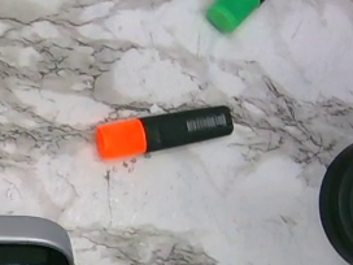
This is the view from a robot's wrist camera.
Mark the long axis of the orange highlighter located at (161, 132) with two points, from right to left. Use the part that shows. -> (232, 118) and (96, 144)
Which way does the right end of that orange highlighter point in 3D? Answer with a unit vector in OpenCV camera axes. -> x=0.85, y=-0.15, z=0.51
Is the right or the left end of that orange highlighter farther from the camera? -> right
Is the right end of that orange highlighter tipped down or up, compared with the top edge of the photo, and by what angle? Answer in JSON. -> {"direction": "up", "degrees": 11}
